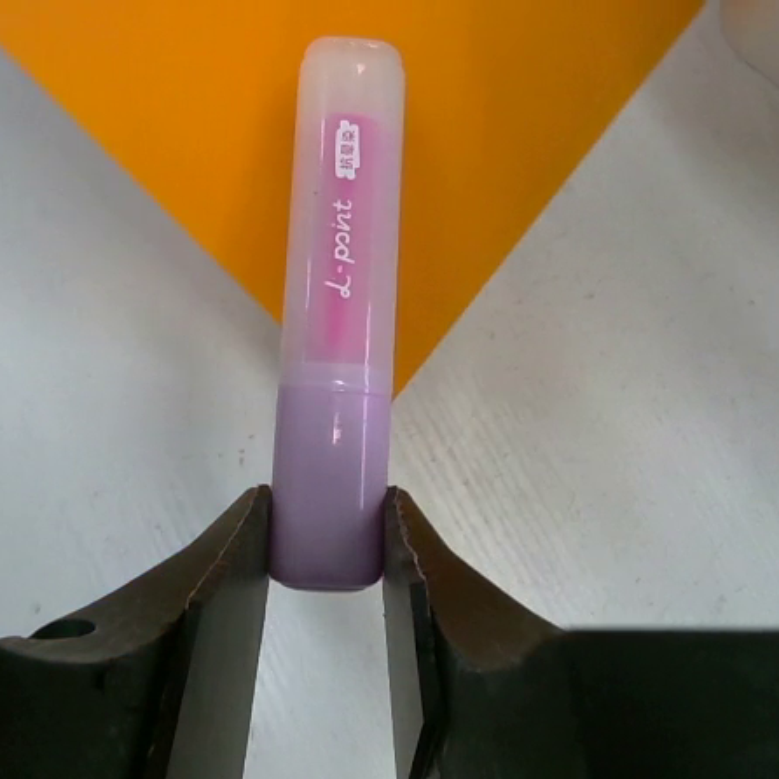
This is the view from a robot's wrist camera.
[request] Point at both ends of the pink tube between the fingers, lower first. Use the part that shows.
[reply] (318,588) and (360,39)
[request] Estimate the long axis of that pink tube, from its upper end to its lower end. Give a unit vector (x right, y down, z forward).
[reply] (-0.07, 0.99, -0.14)
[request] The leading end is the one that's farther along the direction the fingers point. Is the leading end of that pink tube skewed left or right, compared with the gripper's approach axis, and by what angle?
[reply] 4° right.
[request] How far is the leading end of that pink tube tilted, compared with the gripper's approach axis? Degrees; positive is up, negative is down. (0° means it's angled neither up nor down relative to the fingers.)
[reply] 34
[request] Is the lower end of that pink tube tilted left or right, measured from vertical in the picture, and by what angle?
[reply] 4° left.
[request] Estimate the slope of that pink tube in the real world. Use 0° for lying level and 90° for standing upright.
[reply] 1°.
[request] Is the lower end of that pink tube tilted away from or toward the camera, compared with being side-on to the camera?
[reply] Toward.
